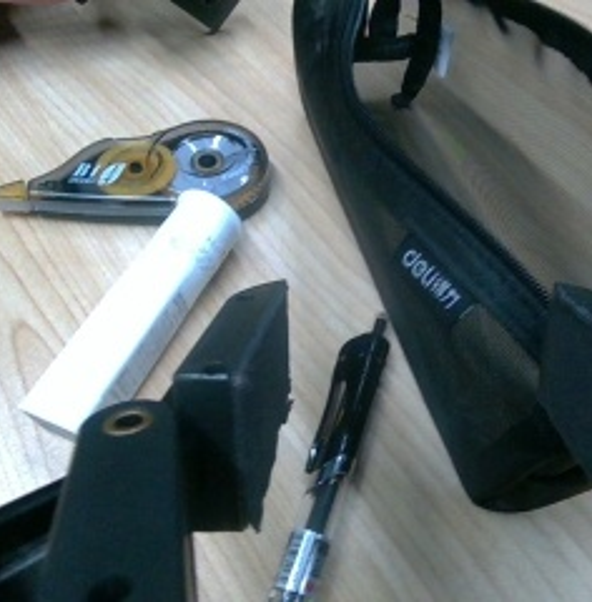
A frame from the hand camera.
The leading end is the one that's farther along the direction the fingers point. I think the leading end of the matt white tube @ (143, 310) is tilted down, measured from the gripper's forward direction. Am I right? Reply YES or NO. NO
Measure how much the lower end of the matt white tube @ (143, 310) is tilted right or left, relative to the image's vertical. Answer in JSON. {"direction": "left", "degrees": 36}
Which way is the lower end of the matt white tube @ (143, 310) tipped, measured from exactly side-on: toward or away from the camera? toward
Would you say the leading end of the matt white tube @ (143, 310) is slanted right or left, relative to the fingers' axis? right
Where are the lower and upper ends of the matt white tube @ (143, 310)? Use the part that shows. (54, 431) and (224, 201)
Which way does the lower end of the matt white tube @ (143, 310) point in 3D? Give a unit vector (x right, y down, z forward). x=-0.44, y=0.78, z=-0.44
